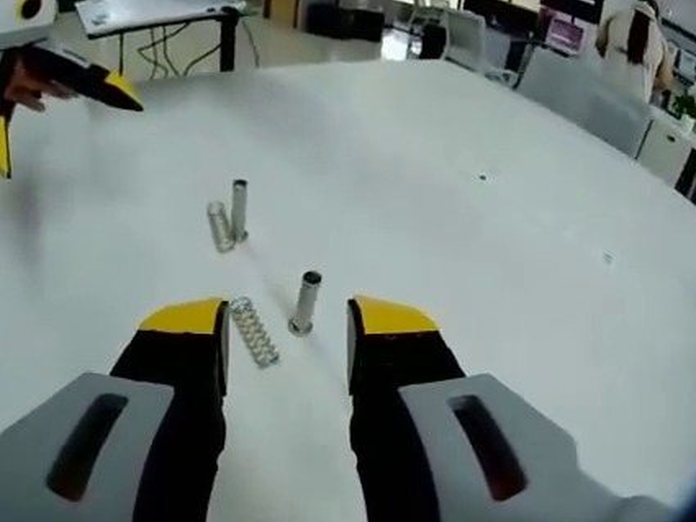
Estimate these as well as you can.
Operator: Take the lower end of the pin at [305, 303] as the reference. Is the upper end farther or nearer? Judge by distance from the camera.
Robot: nearer
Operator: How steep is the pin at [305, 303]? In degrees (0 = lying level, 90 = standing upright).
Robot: 89°
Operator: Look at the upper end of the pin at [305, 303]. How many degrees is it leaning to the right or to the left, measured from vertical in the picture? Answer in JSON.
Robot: {"direction": "right", "degrees": 14}
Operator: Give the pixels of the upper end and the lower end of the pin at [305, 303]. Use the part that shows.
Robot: [313, 270] and [297, 335]
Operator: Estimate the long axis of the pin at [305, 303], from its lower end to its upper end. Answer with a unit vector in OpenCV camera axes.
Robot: [0.20, -0.67, -0.72]
